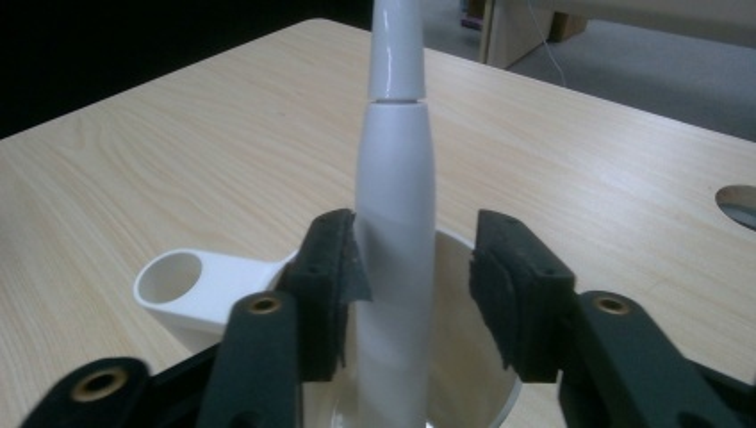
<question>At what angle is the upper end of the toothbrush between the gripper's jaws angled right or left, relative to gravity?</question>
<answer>4° right</answer>
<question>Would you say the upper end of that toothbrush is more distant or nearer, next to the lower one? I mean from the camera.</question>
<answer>nearer</answer>
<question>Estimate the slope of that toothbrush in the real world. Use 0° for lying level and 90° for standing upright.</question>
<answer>54°</answer>
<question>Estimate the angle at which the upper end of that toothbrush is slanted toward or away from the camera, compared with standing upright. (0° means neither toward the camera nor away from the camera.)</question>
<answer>36° away from the camera</answer>
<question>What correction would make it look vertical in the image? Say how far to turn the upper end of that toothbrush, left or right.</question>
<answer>turn it 1° left</answer>
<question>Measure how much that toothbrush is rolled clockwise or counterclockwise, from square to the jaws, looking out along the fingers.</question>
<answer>0°</answer>
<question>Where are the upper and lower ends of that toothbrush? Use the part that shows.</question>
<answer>(400, 0) and (391, 427)</answer>
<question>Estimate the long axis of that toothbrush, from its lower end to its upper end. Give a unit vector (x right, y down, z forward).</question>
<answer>x=0.01, y=-0.99, z=-0.16</answer>
